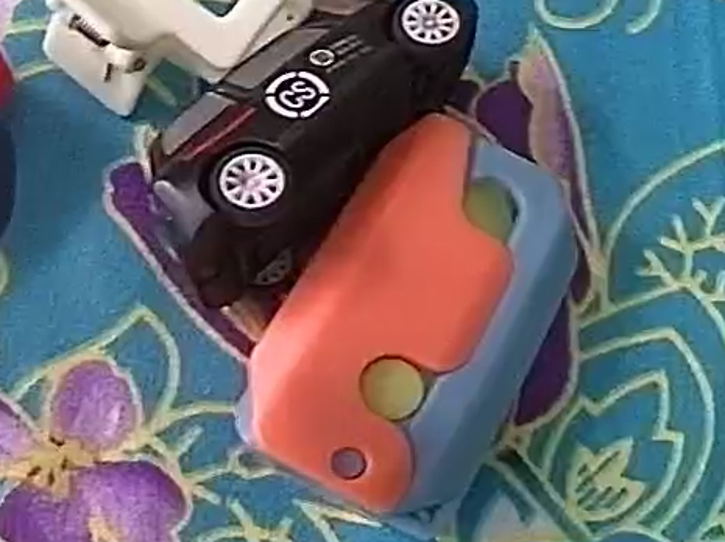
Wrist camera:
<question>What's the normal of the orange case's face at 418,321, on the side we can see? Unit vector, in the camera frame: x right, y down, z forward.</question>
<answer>[0.20, -0.28, -0.94]</answer>
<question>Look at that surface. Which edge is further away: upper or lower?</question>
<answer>upper</answer>
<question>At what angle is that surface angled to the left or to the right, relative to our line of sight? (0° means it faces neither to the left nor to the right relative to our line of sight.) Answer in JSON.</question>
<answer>{"direction": "right", "degrees": 15}</answer>
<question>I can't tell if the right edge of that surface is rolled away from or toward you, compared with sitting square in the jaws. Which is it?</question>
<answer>away</answer>
